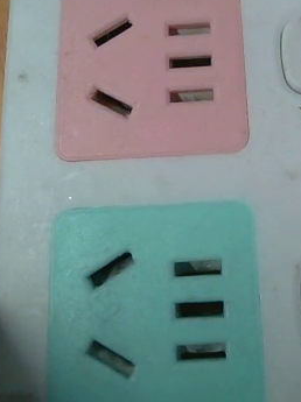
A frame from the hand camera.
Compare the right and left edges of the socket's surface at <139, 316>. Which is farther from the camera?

left

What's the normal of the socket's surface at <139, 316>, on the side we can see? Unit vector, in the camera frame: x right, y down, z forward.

(-0.20, -0.08, -0.98)

